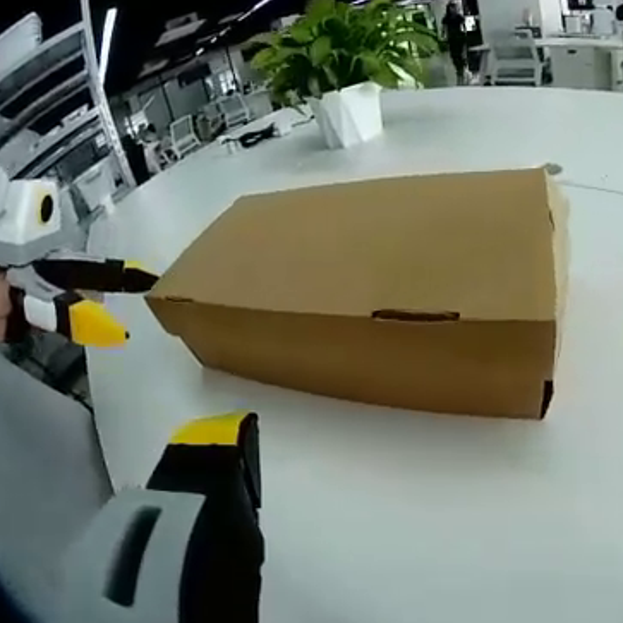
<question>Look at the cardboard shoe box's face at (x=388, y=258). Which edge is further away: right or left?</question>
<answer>Left</answer>
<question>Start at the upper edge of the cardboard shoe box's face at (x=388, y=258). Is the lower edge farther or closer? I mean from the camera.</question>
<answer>Closer</answer>
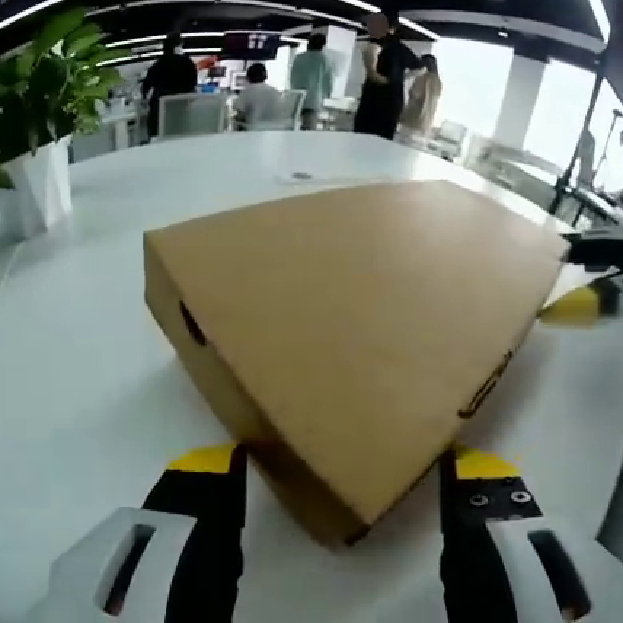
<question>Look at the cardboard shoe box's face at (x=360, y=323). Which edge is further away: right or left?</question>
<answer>Right</answer>
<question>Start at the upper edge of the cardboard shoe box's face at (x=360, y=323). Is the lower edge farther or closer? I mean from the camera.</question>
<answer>Closer</answer>
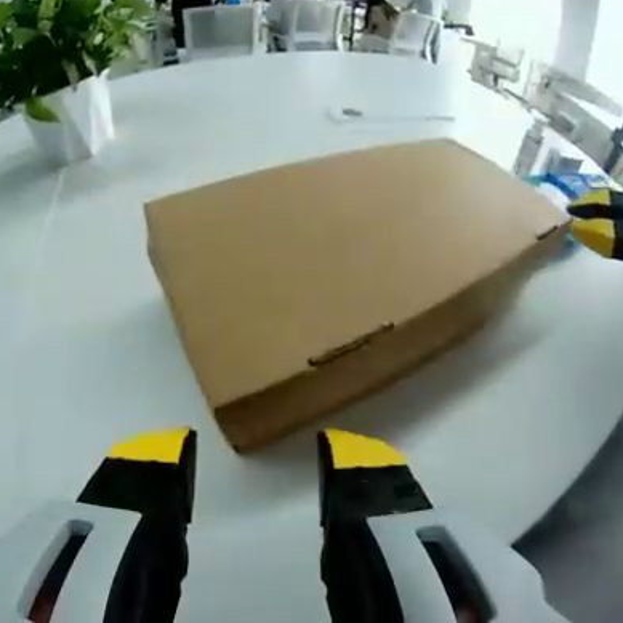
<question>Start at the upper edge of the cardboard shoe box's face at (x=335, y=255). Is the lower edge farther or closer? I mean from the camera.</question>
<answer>Closer</answer>
